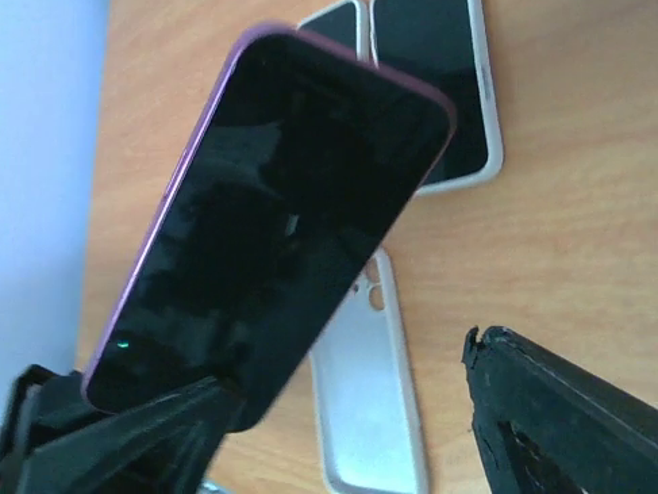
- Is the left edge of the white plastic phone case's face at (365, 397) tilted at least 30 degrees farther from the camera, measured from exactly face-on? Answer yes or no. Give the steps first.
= Normal (right, down, forward): [-0.72, -0.06, -0.70]
Result: Yes.
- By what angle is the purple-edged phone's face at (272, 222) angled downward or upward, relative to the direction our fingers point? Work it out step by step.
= Normal (right, down, forward): [0.24, 0.58, -0.78]
Fingers: [-0.16, -0.56, 0.81]
Result: Downward by 1 degree.
